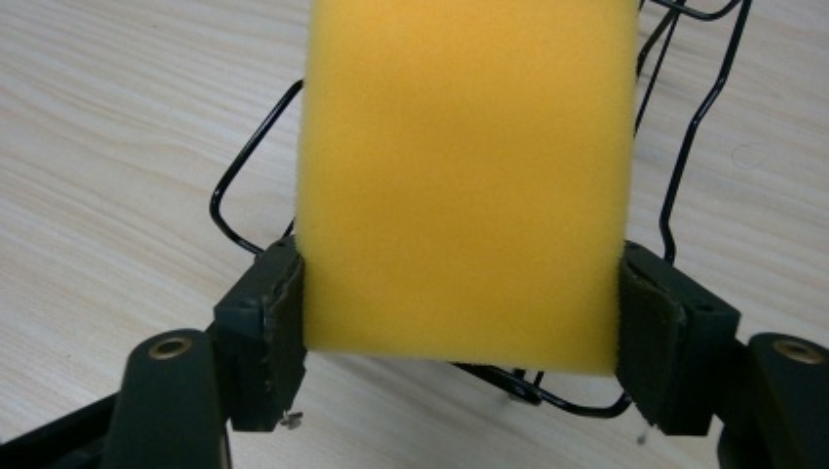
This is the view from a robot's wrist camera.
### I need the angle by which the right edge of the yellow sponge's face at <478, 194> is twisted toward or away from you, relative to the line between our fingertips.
3 deg toward

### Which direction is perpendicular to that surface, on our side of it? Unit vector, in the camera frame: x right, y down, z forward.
x=-0.05, y=0.06, z=-1.00

